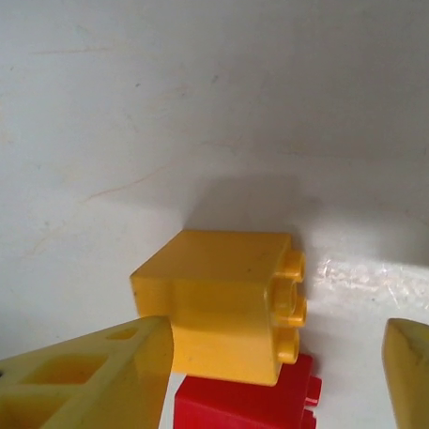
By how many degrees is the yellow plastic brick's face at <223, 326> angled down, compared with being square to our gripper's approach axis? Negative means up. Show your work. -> Normal (right, down, forward): x=-0.36, y=0.34, z=-0.87
Fingers: x=0.15, y=-0.48, z=0.87
Result: -8
